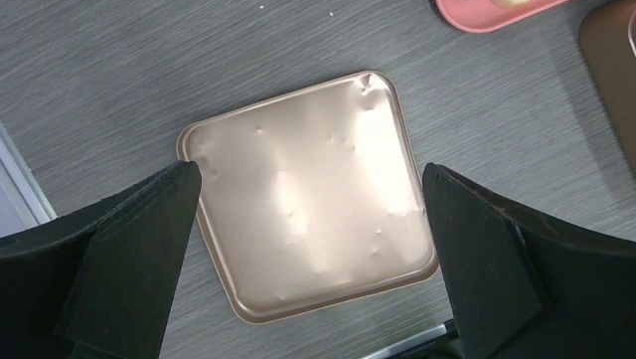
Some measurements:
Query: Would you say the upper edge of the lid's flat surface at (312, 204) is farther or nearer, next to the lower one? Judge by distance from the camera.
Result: Nearer.
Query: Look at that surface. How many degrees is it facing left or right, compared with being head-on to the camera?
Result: 2° left.
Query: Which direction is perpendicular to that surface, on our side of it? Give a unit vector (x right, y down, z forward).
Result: x=-0.02, y=0.29, z=-0.96
